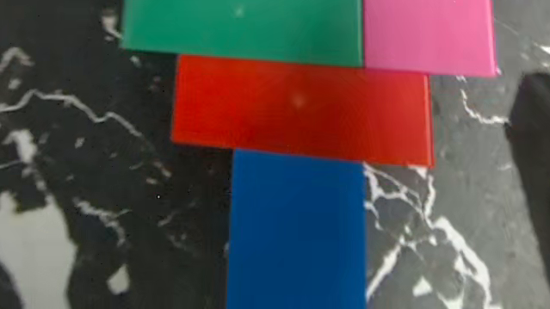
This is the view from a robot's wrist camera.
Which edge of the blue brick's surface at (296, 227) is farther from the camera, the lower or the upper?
lower
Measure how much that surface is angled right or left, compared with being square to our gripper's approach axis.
left by 11°
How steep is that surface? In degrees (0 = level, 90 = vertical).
5°
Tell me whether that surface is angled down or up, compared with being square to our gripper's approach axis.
up
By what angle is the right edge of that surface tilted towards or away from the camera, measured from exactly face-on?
towards by 4°
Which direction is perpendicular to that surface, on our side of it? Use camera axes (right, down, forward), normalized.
[-0.09, 0.26, -0.96]
